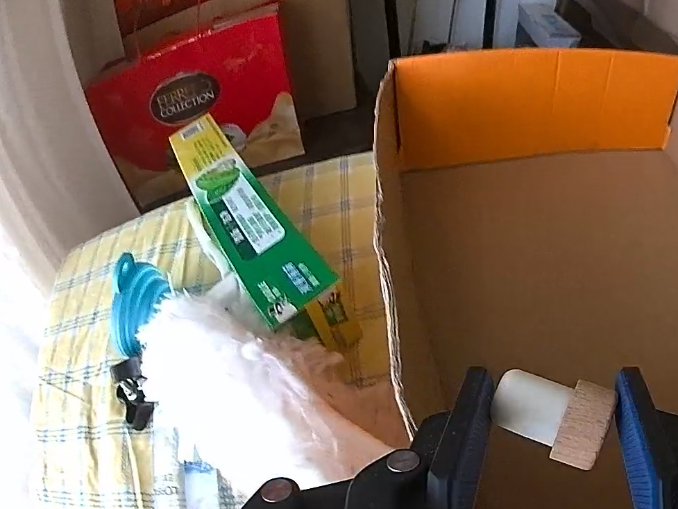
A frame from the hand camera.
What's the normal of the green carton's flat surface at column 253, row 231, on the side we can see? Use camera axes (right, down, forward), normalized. [-0.22, -0.63, -0.74]
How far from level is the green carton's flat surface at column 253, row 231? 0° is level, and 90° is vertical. 1 degree.
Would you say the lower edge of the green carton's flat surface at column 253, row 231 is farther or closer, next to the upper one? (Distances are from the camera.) Closer.
